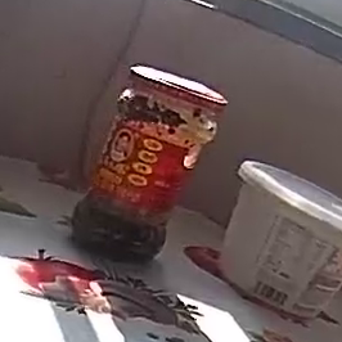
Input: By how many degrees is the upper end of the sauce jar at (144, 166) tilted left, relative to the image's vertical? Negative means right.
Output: -22
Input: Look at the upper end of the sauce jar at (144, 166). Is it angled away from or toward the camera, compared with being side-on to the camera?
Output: toward
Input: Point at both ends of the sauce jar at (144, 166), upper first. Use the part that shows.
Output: (182, 76) and (108, 257)
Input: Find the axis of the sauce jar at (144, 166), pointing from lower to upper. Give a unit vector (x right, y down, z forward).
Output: x=0.36, y=-0.91, z=-0.20
